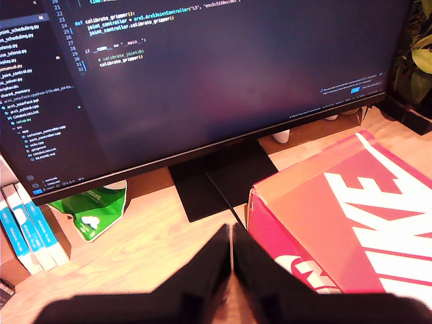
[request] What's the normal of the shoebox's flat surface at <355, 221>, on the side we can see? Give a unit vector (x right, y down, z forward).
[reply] (-0.02, -0.68, -0.74)
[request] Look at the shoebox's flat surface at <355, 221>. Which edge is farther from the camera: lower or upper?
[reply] the upper edge
